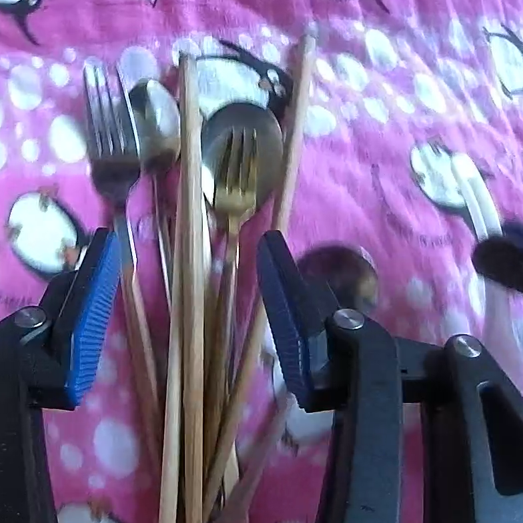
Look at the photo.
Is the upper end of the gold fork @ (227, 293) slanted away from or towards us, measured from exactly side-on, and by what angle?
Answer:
Away from us by 11°.
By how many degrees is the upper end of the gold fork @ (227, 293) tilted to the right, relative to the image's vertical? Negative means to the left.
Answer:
6
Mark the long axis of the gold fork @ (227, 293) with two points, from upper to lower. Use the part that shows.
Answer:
(241, 127) and (206, 455)
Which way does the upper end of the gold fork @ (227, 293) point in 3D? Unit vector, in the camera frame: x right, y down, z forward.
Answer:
(0.06, -0.97, 0.24)
